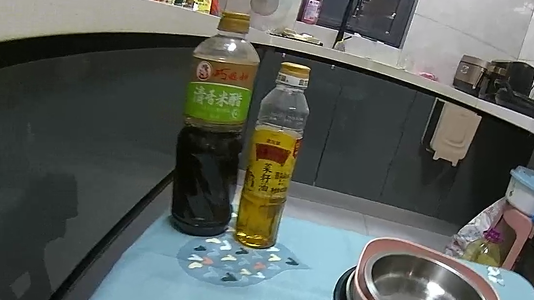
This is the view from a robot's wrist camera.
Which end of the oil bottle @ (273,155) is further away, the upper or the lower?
Lower

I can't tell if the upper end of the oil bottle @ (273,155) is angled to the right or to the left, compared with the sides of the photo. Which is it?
Right

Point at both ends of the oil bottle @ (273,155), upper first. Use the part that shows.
(296,64) and (253,247)

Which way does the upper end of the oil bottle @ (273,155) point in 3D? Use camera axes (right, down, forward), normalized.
[0.21, -0.95, -0.24]

